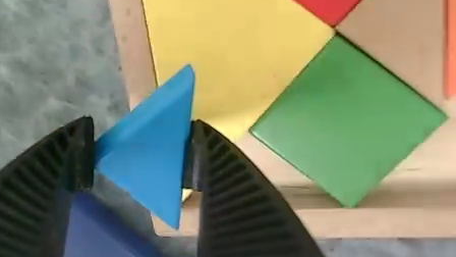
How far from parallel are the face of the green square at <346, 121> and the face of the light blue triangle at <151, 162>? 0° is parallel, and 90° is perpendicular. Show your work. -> Normal (right, down, forward): x=-0.16, y=0.40, z=-0.90
Other normal: x=0.21, y=0.42, z=-0.88
Result: 22°
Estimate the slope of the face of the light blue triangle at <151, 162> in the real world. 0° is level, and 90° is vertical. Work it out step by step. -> Normal (right, down, forward): x=0.21, y=0.42, z=-0.88
Up: x=-0.20, y=0.37, z=-0.91
Result: 24°
